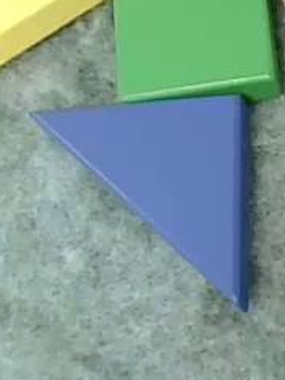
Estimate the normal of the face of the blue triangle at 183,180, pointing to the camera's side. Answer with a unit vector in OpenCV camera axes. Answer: x=-0.39, y=-0.34, z=-0.86
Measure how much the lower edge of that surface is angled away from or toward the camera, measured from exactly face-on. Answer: 22 degrees toward.
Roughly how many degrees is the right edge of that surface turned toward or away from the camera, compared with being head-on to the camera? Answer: 22 degrees toward.
